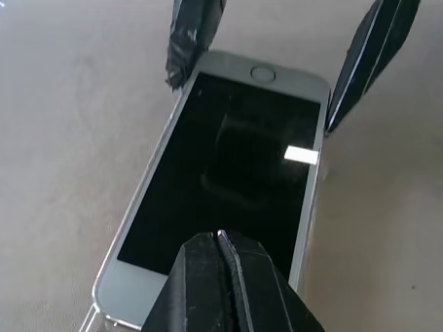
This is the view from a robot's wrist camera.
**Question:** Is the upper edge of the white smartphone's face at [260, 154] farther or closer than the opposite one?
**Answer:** Farther.

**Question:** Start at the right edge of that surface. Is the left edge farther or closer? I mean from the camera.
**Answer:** Closer.

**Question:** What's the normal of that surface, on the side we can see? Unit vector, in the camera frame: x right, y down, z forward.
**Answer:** (0.12, -0.60, -0.79)

